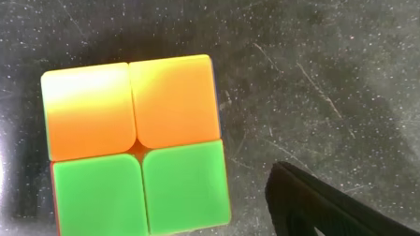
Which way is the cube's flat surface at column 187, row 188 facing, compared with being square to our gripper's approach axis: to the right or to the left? Right.
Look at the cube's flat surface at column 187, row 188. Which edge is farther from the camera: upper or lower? Lower.
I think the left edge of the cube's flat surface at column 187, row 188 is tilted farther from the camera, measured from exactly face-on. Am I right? No.
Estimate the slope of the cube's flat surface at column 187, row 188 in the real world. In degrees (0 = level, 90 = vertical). 1 degree.
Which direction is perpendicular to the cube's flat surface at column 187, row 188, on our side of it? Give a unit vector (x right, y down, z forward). (0.39, 0.12, -0.91)
